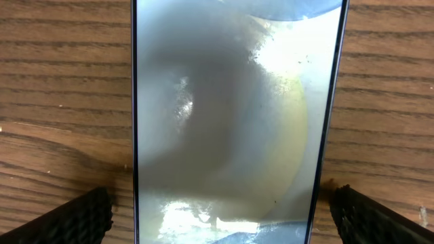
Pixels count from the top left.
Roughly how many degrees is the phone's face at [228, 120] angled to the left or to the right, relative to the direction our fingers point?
Left by 1 degree

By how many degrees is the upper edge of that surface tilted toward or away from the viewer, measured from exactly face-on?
Toward by 11 degrees

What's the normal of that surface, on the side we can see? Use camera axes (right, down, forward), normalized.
(-0.02, 0.19, -0.98)

